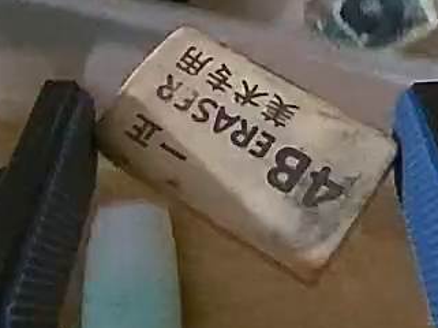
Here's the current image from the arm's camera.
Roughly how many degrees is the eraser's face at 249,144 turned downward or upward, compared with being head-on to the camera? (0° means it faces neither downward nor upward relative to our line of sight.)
Up by 25 deg.
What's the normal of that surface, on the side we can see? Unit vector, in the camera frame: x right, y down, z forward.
[-0.04, -0.40, -0.92]
